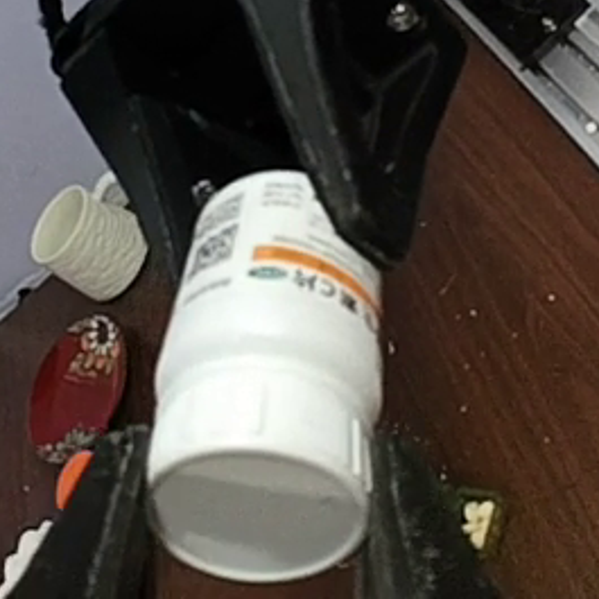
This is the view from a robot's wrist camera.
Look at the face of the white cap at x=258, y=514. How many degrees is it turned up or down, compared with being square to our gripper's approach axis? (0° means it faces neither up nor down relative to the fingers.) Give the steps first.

Normal (right, down, forward): [-0.02, 0.52, -0.85]
Fingers: [-0.05, -0.65, 0.76]
Result: 9 degrees up

